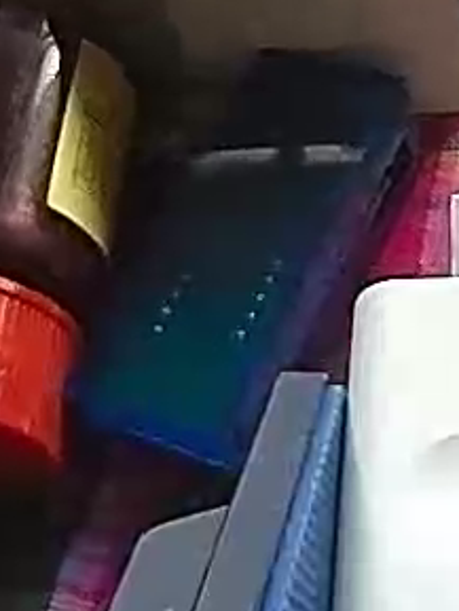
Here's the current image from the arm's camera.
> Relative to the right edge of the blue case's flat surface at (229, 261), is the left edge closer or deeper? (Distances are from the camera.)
Deeper
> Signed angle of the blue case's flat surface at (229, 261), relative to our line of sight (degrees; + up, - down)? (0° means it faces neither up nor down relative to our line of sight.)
30
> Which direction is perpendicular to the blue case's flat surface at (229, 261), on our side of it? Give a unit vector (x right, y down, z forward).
x=-0.31, y=-0.45, z=-0.84
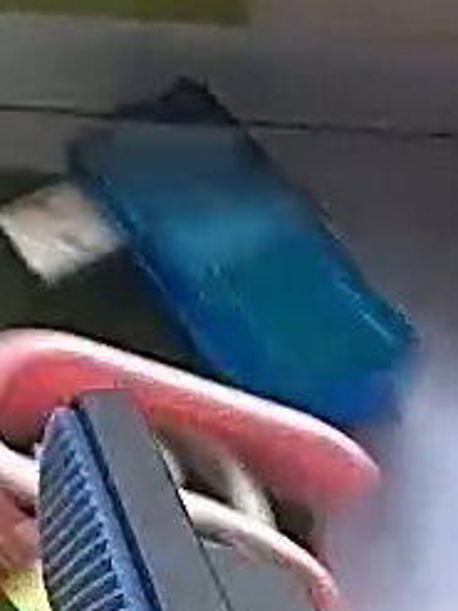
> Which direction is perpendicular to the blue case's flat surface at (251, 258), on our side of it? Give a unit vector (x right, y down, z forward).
x=0.09, y=-0.56, z=-0.82
